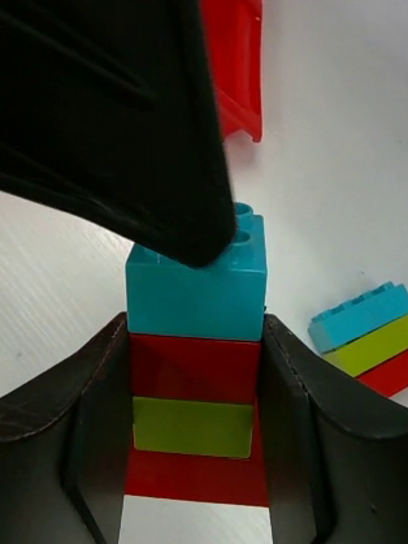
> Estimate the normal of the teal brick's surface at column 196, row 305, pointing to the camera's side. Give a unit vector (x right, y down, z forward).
(-0.08, 0.48, -0.87)
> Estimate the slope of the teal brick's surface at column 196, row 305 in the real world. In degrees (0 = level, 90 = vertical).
45 degrees.
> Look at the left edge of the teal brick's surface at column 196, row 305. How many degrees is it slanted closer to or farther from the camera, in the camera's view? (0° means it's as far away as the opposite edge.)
6 degrees farther.
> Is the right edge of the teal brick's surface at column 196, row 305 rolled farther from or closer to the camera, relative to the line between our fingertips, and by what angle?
5 degrees closer.
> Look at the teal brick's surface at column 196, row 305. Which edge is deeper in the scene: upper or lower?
Lower.
